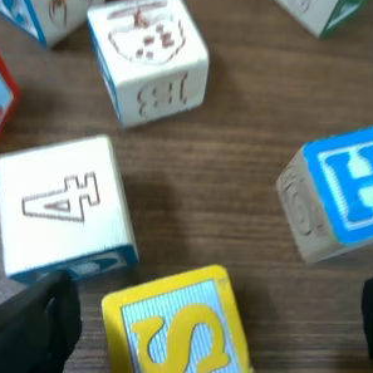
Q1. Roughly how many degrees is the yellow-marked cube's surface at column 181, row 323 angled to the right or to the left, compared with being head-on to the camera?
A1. 0 deg.

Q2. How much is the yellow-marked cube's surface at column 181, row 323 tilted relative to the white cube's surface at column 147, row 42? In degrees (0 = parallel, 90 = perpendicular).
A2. 3 deg.

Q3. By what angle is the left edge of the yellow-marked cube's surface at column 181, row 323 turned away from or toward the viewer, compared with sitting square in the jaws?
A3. 5 deg toward.

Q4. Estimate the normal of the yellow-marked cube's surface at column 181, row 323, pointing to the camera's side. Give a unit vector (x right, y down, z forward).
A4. [0.00, -0.36, -0.93]

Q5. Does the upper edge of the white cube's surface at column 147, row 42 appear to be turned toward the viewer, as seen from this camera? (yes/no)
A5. No.

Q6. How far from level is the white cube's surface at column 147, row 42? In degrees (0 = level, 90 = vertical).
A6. 1 deg.

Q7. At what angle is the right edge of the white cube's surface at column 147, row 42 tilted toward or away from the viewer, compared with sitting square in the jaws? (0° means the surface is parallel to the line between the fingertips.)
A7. 7 deg away.

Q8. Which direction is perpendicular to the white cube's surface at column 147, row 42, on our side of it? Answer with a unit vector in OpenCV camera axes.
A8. [0.03, -0.32, -0.95]

